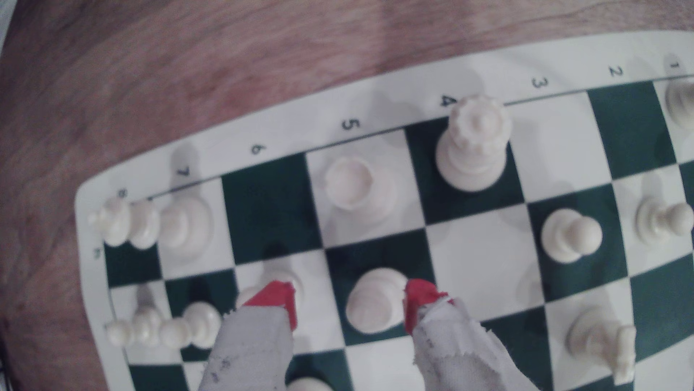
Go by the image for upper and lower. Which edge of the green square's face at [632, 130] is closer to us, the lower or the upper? The lower edge
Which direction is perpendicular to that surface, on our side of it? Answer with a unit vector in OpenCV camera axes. [-0.22, -0.11, -0.97]
